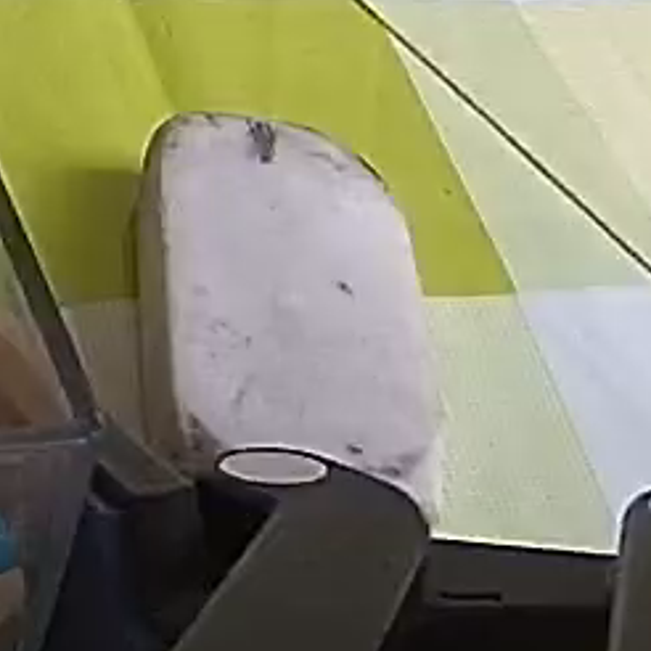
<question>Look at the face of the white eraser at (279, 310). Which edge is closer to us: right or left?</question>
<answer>the left edge</answer>
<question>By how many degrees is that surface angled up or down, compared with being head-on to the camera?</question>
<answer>up by 49 degrees</answer>
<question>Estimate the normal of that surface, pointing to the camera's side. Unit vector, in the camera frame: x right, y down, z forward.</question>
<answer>(0.25, -0.73, -0.64)</answer>
